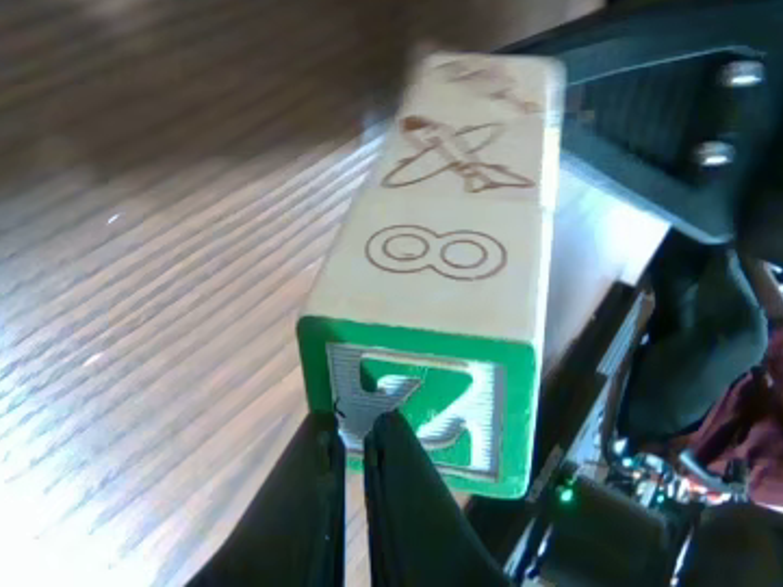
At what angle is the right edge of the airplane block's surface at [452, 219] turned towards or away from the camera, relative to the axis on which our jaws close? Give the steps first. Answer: Normal (right, down, forward): (0.03, -0.73, -0.68)
Line between the fingertips: (1.00, 0.01, 0.05)
Result: 1° towards the camera.
